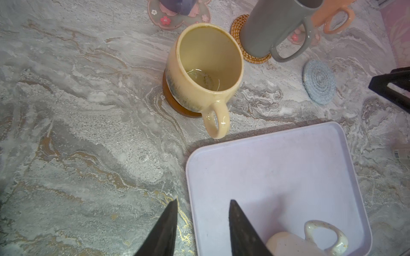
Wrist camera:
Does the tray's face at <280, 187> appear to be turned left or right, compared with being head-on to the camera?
right
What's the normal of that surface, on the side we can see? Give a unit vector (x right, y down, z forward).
(0.29, -0.14, -0.95)
